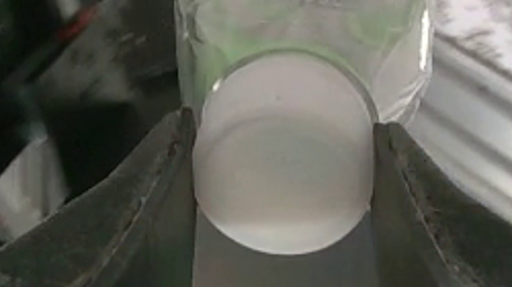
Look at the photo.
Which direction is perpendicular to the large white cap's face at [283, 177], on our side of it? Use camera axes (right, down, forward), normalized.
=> x=-0.03, y=0.41, z=-0.91
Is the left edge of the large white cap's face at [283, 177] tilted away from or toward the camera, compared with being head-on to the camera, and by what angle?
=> 0 degrees
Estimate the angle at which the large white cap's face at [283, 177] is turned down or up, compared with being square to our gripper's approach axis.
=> up by 34 degrees
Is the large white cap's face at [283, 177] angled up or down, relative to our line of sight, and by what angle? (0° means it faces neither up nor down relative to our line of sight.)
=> down by 26 degrees
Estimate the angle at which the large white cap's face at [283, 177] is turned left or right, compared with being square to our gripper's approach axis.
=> right by 1 degree
